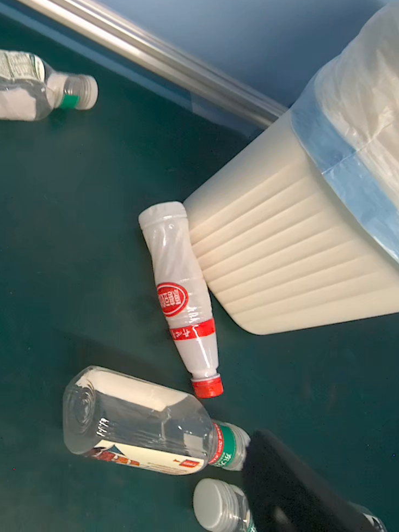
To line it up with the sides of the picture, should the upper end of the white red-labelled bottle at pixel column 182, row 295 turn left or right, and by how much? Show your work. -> Ends: upper column 156, row 204; lower column 211, row 397
Result: turn it 16 deg right
